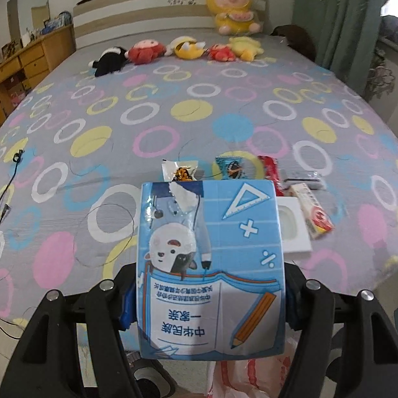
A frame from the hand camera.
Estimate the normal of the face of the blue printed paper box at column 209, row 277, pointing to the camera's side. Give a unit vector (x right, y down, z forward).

[-0.04, -0.34, -0.94]

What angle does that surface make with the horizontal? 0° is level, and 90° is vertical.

13 degrees.

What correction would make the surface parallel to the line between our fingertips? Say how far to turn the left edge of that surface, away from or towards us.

0 degrees.

